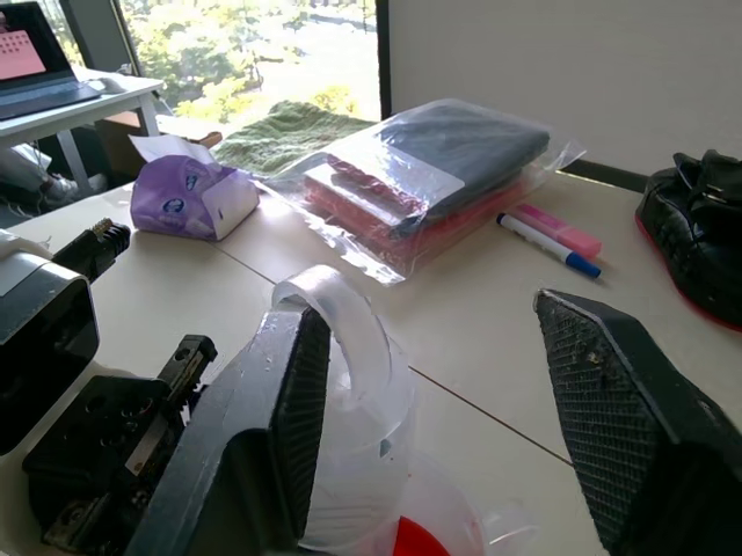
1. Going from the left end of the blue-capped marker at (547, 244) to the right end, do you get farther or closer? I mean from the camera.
Closer
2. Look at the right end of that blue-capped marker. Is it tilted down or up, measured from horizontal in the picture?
Down
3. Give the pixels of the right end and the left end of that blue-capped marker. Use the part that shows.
(599, 275) and (498, 215)
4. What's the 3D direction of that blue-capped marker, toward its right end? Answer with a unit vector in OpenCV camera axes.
[0.51, 0.51, -0.70]
